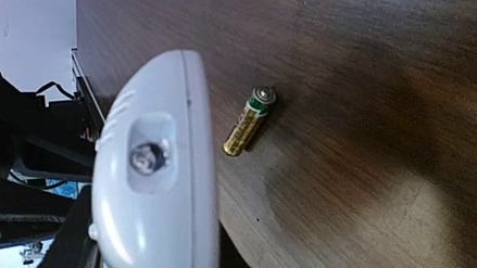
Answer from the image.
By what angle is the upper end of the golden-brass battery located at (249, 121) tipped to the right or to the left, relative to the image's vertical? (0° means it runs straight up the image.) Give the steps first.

Ends: upper (269, 86); lower (229, 155)
Result: 30° to the right.

